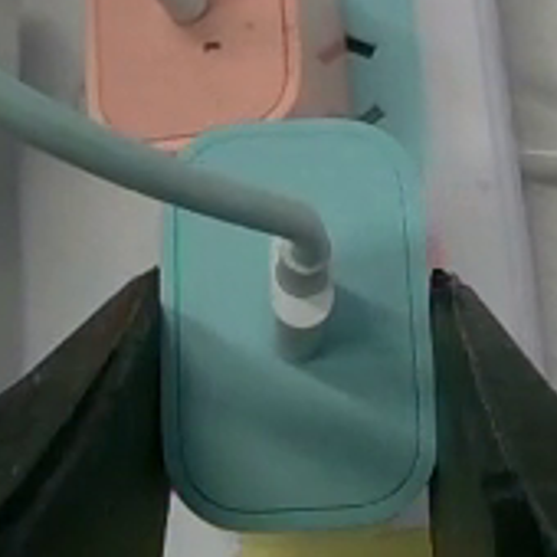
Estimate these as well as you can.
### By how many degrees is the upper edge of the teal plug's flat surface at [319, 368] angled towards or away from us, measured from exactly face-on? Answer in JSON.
{"direction": "away", "degrees": 7}

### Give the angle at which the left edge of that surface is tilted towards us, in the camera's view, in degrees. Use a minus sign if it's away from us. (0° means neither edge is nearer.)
-4

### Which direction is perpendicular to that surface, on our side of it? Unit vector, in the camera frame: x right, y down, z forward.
[-0.10, -0.19, -0.98]

